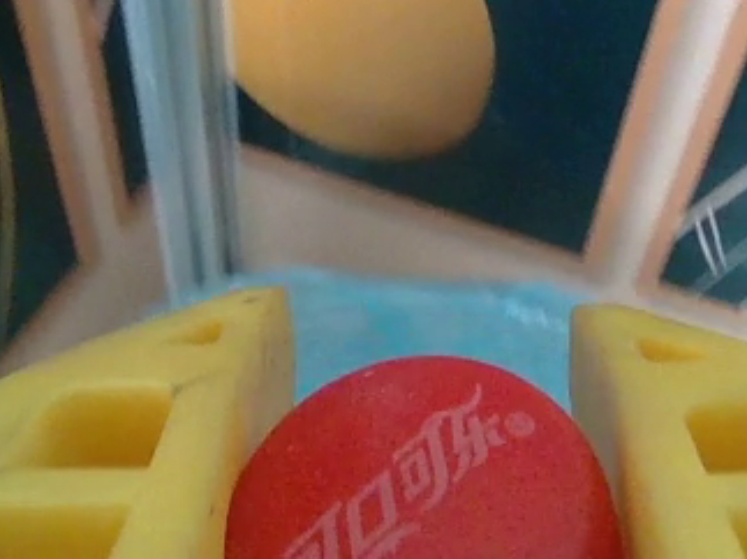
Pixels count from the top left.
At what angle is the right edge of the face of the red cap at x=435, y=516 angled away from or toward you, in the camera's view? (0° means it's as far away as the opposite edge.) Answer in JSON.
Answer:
{"direction": "toward", "degrees": 1}
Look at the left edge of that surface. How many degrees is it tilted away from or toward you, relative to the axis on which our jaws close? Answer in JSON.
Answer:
{"direction": "away", "degrees": 1}
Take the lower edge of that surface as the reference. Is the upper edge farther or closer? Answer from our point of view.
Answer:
farther
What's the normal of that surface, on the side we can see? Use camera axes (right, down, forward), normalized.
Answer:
x=-0.05, y=-0.68, z=-0.73
